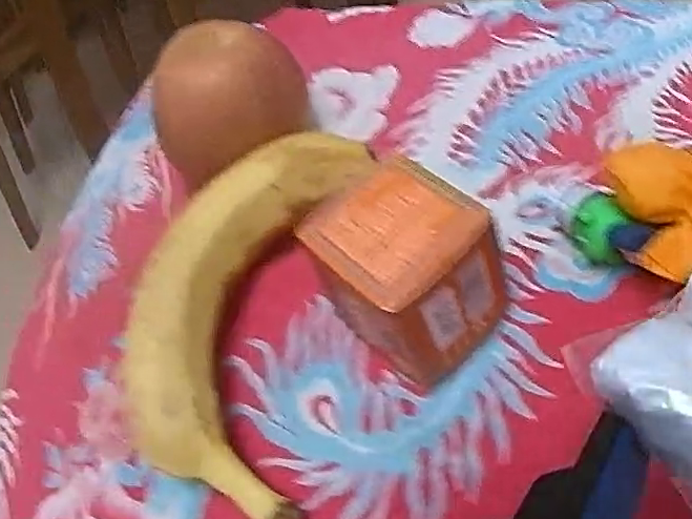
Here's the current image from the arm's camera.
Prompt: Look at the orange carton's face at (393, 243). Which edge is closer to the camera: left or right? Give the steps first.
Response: Normal (right, down, forward): (-0.31, -0.62, -0.72)
Result: Right.

